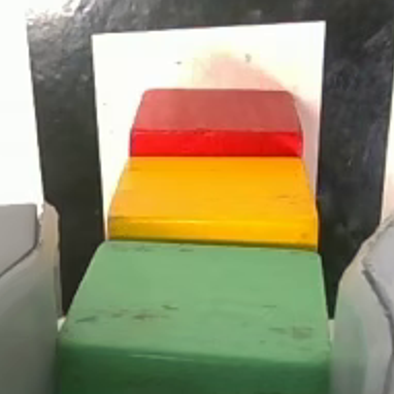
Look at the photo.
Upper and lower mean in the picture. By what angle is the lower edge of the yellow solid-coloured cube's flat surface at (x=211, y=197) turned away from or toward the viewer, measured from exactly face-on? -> toward by 69 degrees
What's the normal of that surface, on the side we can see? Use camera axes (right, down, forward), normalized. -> (0.02, -0.93, -0.35)
